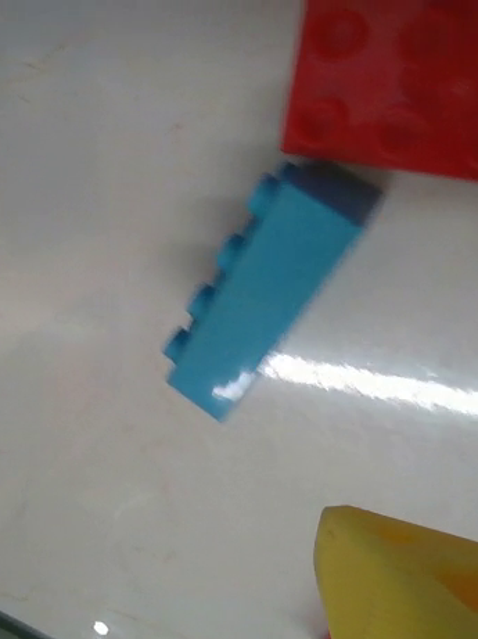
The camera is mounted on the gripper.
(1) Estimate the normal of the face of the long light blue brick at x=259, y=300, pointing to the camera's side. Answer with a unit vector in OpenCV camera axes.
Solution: x=-0.35, y=0.38, z=-0.86
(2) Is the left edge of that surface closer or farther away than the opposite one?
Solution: Farther away.
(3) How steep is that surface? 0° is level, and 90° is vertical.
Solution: 2 degrees.
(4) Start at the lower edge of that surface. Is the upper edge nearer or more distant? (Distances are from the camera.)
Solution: Nearer.
